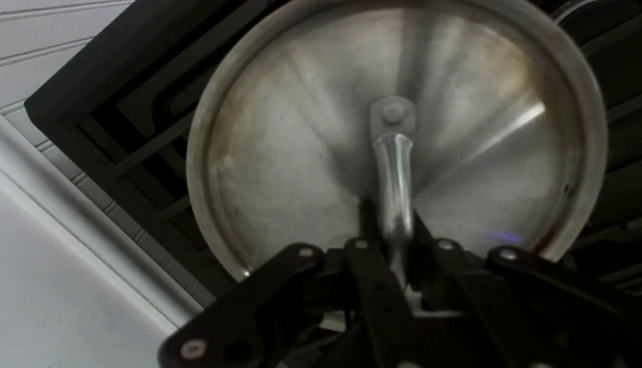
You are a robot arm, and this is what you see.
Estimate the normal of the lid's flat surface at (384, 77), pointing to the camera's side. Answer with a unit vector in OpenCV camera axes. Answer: (-0.03, 0.46, -0.89)
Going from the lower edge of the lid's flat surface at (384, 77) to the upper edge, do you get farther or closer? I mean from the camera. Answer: closer
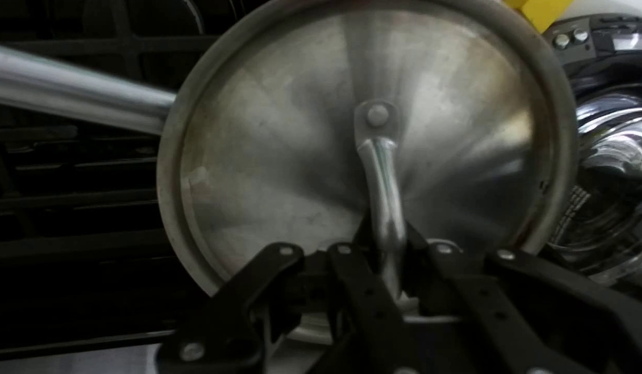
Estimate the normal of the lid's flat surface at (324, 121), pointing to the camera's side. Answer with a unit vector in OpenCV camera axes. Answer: (0.00, 0.27, -0.96)
